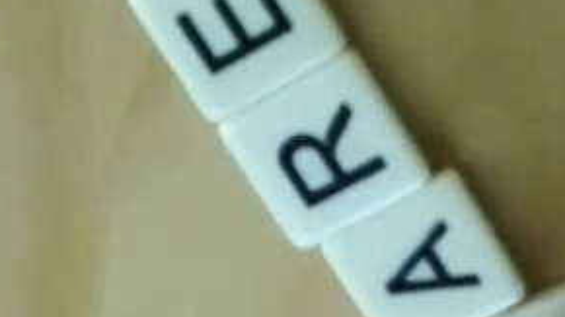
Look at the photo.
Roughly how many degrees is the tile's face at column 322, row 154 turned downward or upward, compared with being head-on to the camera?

19 degrees down

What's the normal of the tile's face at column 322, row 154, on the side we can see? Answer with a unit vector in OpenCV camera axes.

[-0.07, 0.32, -0.94]

